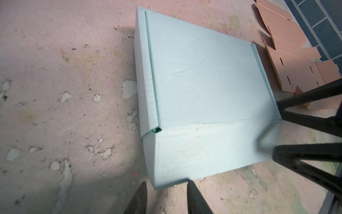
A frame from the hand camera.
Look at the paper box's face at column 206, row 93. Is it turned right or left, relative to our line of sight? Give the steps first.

Normal (right, down, forward): [0.40, -0.35, -0.85]
Result: Right

